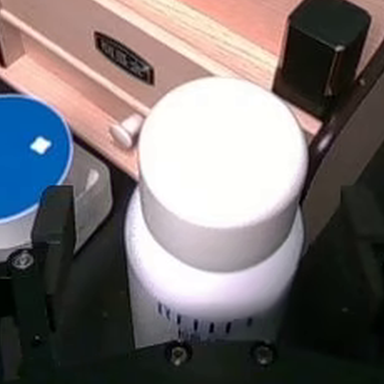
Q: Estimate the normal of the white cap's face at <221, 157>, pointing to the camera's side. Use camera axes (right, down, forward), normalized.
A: x=-0.02, y=-0.37, z=-0.93
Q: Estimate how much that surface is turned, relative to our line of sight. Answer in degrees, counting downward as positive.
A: -24
